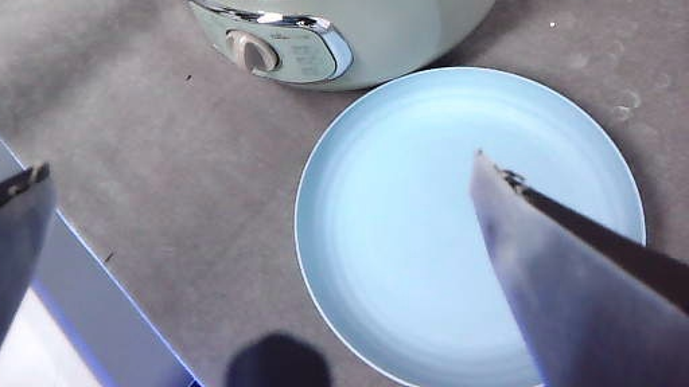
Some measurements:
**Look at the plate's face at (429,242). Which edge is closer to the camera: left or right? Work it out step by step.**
Normal (right, down, forward): (-0.25, -0.34, -0.91)
Result: the right edge

